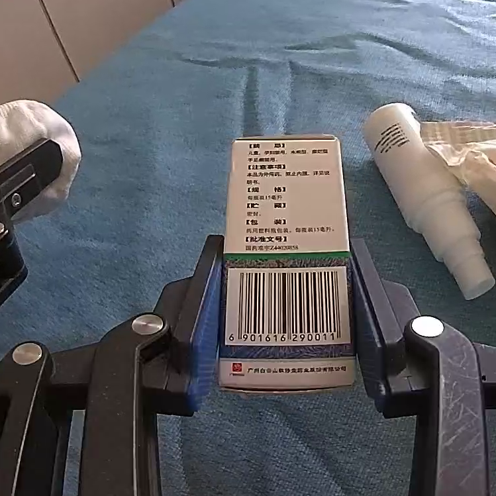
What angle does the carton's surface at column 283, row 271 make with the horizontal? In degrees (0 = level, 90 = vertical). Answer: 12°
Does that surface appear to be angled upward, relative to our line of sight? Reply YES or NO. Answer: YES
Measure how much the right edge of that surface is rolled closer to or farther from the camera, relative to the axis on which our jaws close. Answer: 4° closer to the camera
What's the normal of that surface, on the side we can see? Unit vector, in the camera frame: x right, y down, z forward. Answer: x=-0.14, y=-0.36, z=-0.92
